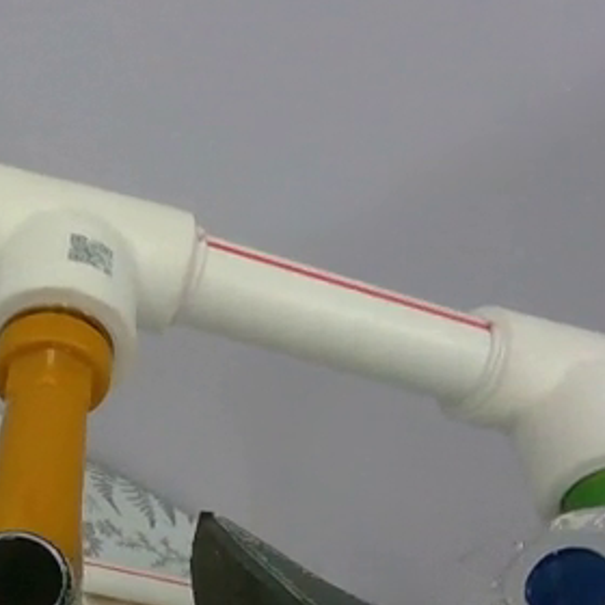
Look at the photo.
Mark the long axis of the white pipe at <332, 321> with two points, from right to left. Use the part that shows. <487, 368> and <192, 278>
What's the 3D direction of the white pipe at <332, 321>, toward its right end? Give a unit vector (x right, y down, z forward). [0.90, 0.30, 0.33]
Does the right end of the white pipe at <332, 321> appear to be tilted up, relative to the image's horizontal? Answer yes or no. No
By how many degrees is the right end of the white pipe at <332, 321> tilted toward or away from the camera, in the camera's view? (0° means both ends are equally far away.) 22° away
